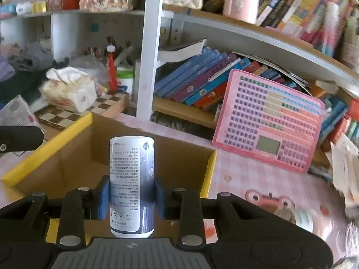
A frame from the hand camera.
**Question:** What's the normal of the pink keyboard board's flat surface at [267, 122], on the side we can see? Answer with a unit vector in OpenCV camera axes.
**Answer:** [-0.12, 0.10, -0.99]

